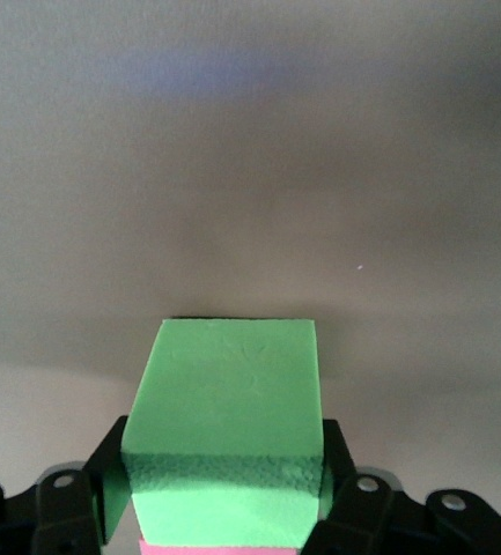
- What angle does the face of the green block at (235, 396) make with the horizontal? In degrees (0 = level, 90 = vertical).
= 88 degrees
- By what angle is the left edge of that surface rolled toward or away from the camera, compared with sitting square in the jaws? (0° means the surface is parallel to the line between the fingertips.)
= 0 degrees
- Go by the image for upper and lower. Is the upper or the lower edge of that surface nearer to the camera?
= lower
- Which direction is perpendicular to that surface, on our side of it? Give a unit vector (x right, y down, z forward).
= x=-0.03, y=-0.78, z=-0.62
